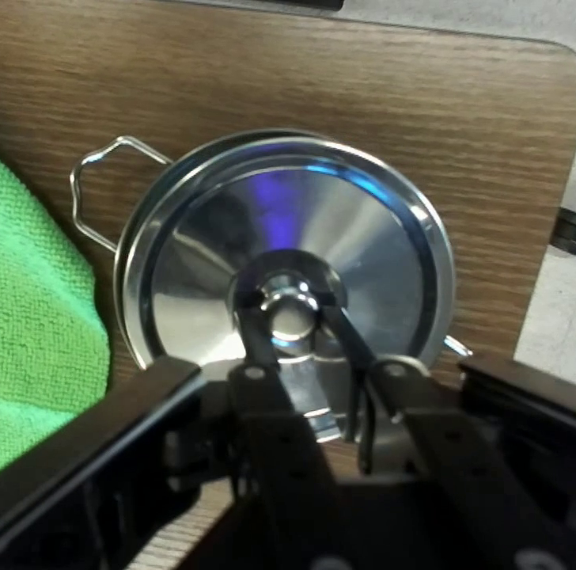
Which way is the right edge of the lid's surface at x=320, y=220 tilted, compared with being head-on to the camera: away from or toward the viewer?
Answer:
away
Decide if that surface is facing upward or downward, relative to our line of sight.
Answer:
down
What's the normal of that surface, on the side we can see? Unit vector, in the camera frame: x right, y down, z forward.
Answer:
(0.10, 0.33, -0.94)
